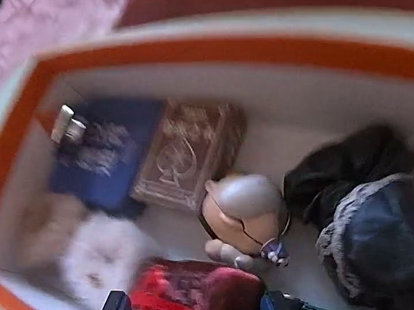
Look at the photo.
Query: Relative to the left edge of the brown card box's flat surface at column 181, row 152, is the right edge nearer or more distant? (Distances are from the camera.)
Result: nearer
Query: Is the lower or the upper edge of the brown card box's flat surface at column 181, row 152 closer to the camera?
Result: lower
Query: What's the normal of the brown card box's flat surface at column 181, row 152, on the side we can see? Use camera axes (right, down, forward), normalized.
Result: [-0.37, -0.38, -0.85]
